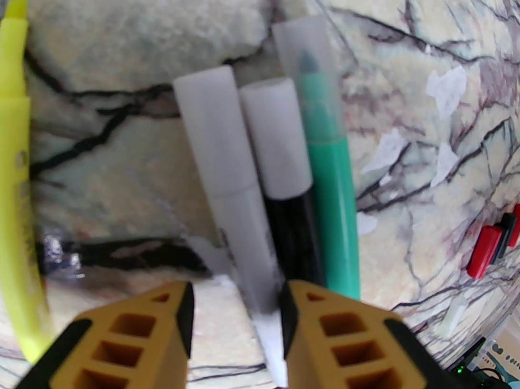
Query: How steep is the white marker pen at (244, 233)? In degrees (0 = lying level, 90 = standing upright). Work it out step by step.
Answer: Ends: upper (205, 70); lower (286, 386)
Axis, lower to upper (right, down, forward): (-0.19, -0.88, -0.43)
Up: (0.37, 0.35, -0.86)
Result: 1°
